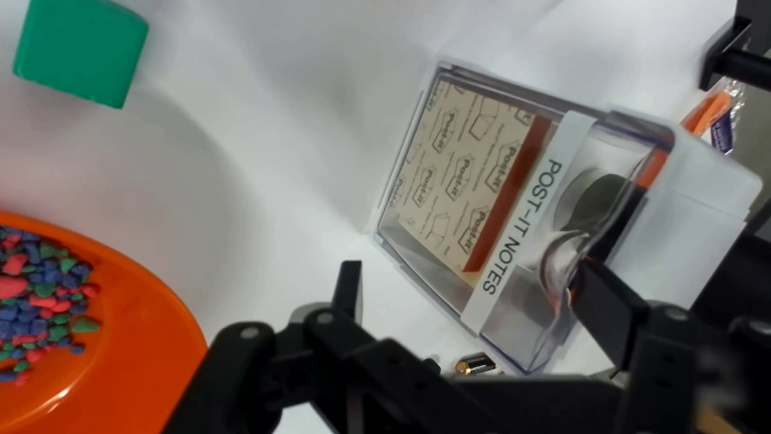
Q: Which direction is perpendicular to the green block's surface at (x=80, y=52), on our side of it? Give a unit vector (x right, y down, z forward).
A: (0.55, 0.39, -0.74)
